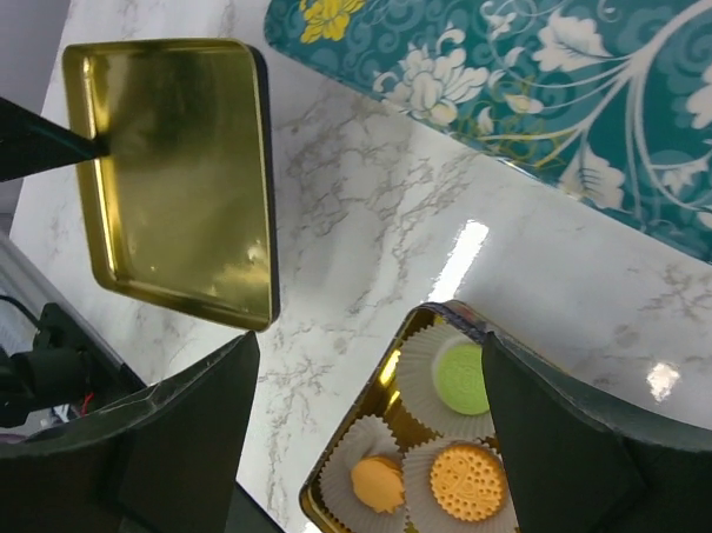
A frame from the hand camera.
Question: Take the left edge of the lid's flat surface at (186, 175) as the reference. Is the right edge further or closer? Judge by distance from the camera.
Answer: Closer.

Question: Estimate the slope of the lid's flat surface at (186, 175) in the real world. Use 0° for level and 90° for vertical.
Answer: 17°.

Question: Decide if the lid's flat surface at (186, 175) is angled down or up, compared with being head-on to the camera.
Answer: Down.

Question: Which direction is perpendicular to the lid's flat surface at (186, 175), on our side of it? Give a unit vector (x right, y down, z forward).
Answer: [-0.47, 0.28, -0.84]

